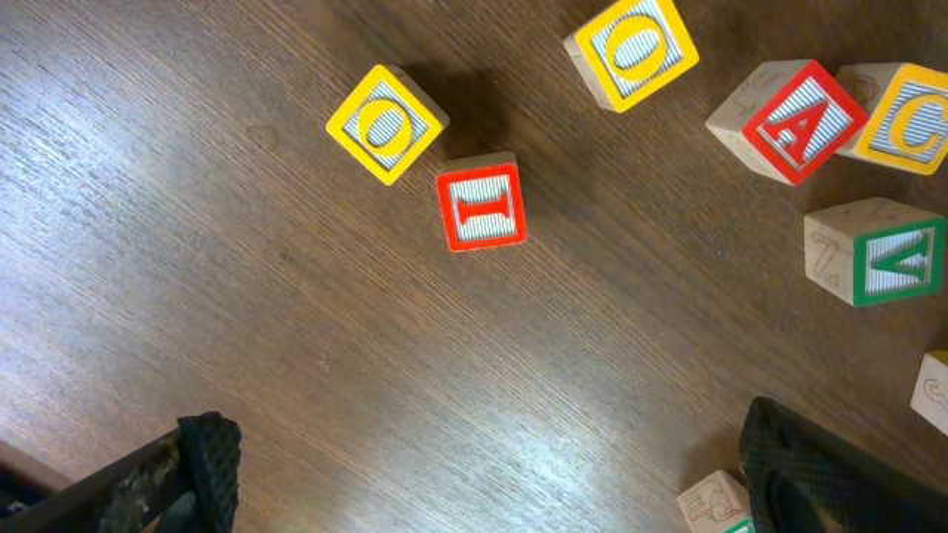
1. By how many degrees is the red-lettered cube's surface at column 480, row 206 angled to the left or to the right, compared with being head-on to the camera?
to the left by 2°
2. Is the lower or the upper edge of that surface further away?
the lower edge
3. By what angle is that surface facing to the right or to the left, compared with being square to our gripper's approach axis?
to the left by 3°
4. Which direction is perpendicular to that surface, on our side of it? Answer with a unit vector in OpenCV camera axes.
(-0.05, 0.36, -0.93)
